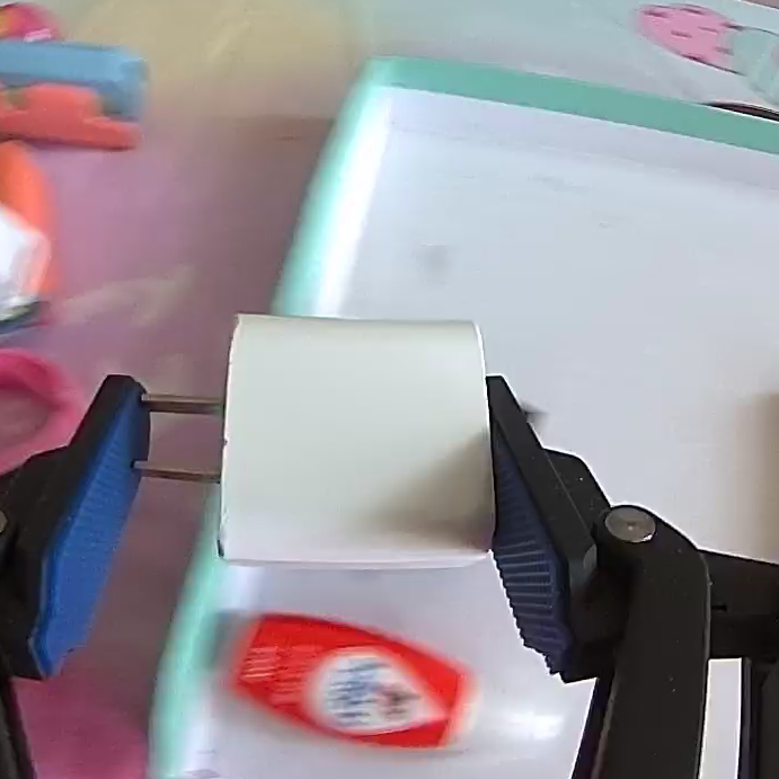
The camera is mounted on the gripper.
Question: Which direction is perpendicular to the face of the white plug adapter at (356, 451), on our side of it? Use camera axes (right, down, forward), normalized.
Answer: (0.11, -0.26, -0.96)

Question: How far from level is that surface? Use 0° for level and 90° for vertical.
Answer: 11 degrees

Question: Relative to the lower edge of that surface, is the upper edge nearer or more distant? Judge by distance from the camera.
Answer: more distant

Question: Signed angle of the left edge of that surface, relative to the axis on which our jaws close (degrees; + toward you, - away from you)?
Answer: -1

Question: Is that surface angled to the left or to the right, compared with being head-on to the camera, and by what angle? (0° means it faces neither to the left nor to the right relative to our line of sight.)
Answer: 4 degrees to the right

